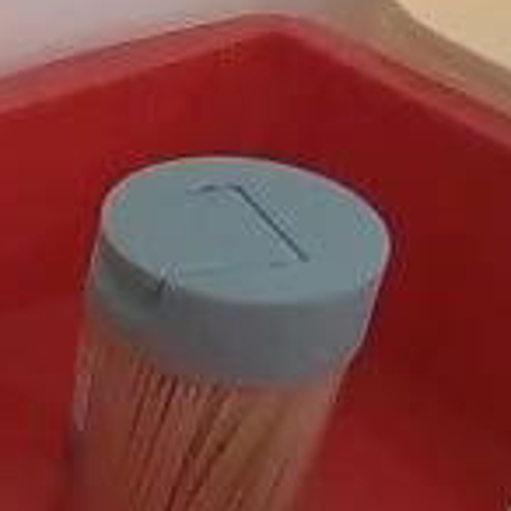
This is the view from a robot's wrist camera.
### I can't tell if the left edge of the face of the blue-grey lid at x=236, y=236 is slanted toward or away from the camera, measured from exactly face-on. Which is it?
toward

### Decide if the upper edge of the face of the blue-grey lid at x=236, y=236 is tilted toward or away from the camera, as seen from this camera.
away

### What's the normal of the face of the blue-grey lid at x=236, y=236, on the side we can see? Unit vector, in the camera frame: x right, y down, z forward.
[0.15, -0.80, -0.58]

